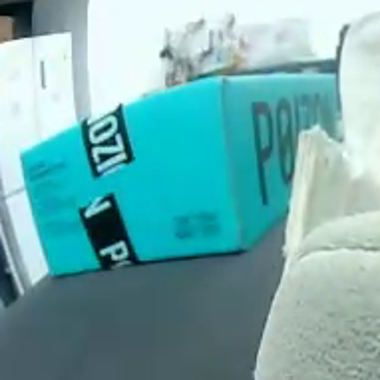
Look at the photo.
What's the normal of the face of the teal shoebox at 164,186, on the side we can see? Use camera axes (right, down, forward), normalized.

(-0.46, 0.28, -0.84)

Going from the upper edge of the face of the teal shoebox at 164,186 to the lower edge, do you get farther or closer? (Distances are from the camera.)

farther

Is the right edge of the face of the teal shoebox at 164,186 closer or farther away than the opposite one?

closer

